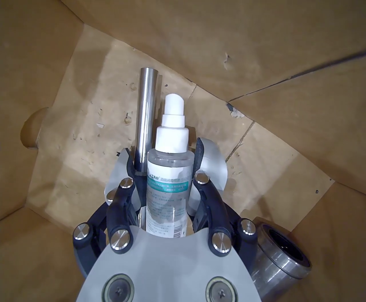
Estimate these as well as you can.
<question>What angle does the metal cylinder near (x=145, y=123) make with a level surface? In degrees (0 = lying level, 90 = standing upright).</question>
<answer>0°</answer>
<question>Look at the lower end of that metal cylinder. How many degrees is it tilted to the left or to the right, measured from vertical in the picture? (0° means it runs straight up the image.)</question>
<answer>5° to the left</answer>
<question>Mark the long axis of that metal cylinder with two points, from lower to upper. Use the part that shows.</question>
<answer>(x=140, y=175) and (x=149, y=67)</answer>
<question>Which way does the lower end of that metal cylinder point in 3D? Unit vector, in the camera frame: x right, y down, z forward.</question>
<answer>[-0.14, 0.96, 0.23]</answer>
